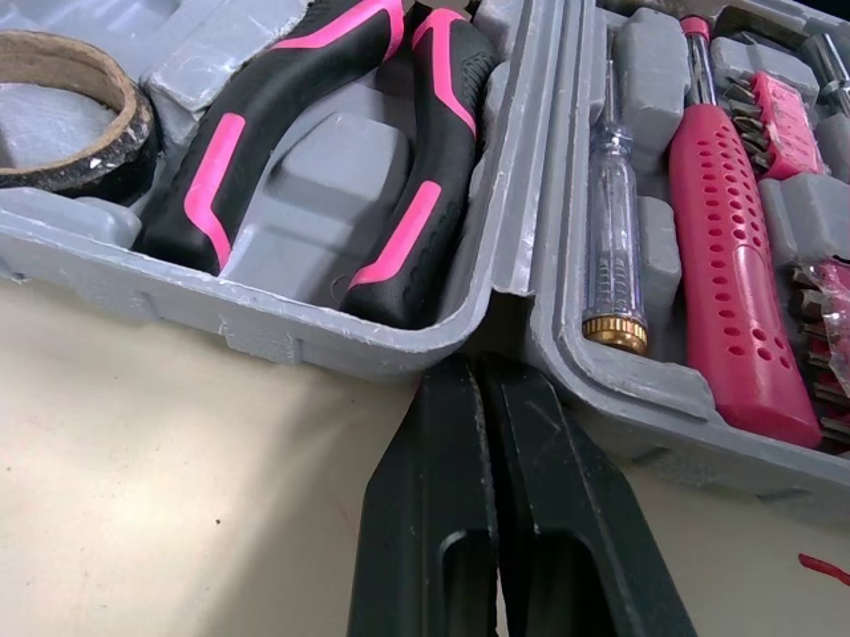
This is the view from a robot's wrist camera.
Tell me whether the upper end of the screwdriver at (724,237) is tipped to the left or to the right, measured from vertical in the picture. to the left
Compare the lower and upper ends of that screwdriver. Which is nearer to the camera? the lower end
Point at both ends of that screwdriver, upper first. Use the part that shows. (686,18) and (758,449)
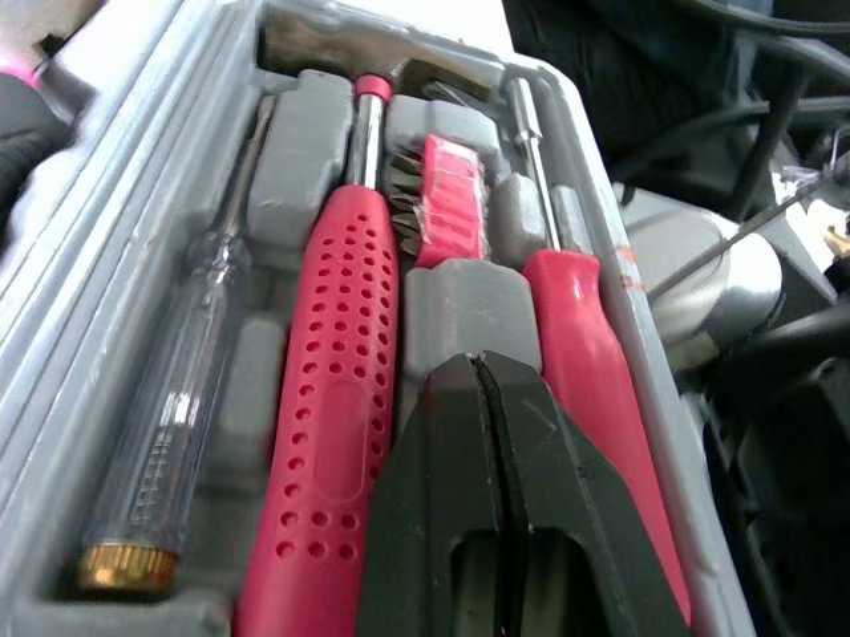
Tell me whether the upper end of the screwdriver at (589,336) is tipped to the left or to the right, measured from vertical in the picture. to the left
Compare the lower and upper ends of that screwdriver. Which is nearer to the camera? the lower end
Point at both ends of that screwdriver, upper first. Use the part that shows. (510,80) and (676,623)
